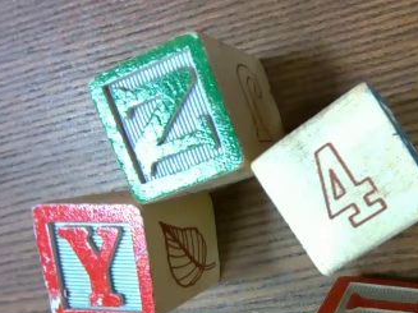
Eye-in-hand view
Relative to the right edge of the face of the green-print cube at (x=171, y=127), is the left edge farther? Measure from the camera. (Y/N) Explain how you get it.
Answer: Normal (right, down, forward): (-0.52, 0.05, -0.85)
Result: Y
